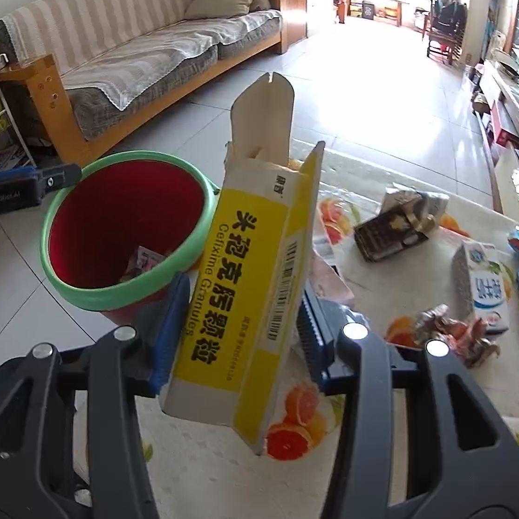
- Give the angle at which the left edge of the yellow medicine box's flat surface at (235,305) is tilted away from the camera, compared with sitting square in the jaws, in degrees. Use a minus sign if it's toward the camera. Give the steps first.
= Normal (right, down, forward): [0.11, -0.08, -0.99]
Line between the fingertips: [1.00, 0.00, 0.07]
Result: -2
